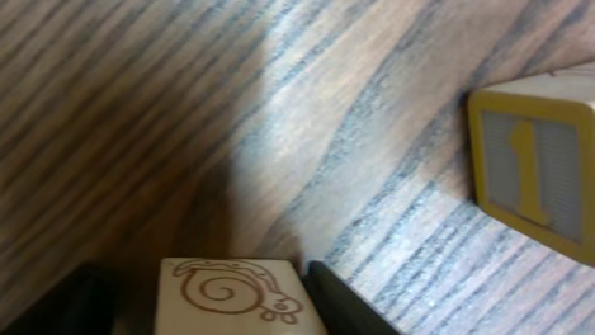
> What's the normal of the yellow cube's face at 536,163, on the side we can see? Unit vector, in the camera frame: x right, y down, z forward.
x=-0.95, y=0.23, z=-0.21
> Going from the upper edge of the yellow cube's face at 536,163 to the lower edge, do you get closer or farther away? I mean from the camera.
farther away
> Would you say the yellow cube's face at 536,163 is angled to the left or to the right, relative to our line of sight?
left
